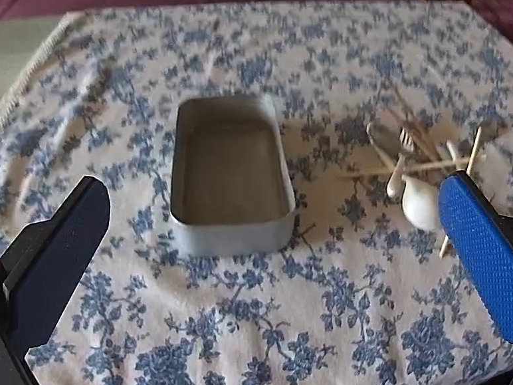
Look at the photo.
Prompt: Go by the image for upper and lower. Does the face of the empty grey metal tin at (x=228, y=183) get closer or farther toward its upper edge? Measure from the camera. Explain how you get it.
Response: Normal (right, down, forward): x=-0.01, y=-0.65, z=-0.76
Result: farther

